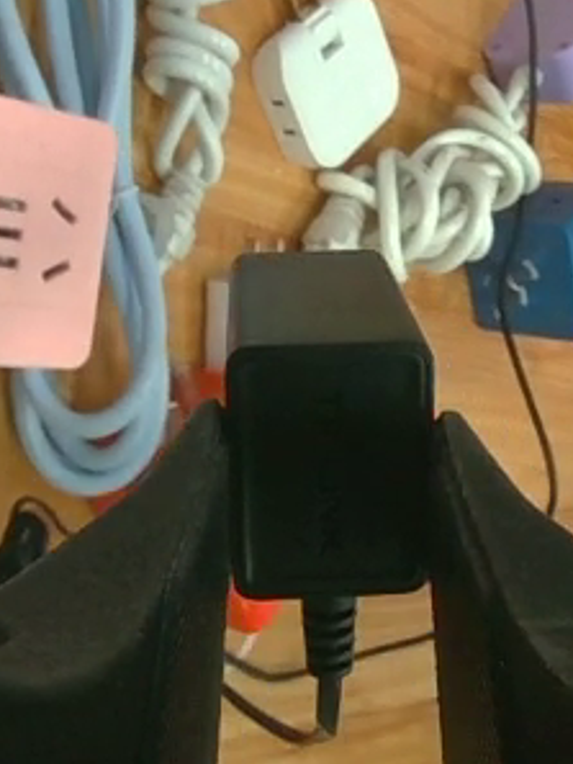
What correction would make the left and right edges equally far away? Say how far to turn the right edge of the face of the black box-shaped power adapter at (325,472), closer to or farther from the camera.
turn it 5 degrees closer to the camera

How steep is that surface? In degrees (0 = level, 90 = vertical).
46 degrees

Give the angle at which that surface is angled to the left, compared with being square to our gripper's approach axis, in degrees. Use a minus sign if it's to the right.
-8

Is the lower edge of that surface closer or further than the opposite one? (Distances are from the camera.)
further

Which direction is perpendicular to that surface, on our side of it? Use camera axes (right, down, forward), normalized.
(0.05, 0.35, -0.93)

